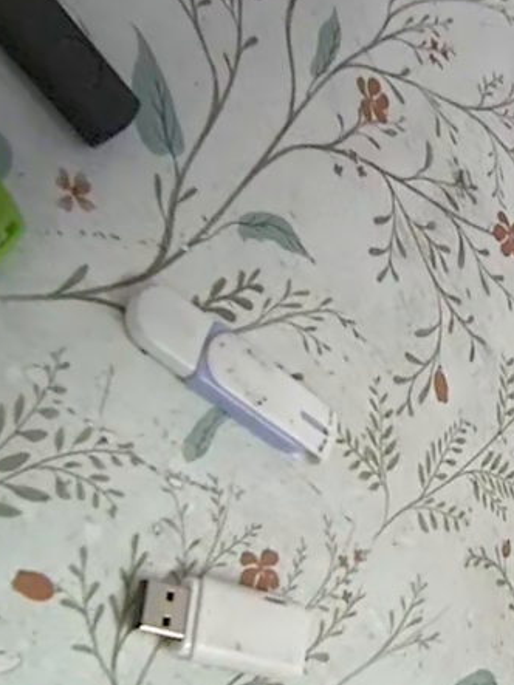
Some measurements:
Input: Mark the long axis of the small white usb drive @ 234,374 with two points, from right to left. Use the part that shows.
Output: 328,447 and 131,296
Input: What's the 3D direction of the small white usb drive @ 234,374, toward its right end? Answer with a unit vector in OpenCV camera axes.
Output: [0.72, 0.57, 0.38]
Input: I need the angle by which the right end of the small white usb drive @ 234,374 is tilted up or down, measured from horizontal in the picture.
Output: down by 37°
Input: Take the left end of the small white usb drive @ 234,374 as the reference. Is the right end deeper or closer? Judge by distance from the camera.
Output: deeper
